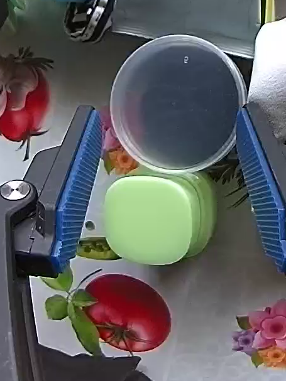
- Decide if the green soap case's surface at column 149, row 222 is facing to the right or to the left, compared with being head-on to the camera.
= Left
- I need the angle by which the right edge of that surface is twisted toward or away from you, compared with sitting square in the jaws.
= Toward by 19 degrees
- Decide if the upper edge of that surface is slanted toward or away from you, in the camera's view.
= Toward
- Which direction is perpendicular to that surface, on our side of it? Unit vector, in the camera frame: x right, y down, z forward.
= x=-0.38, y=0.11, z=-0.92
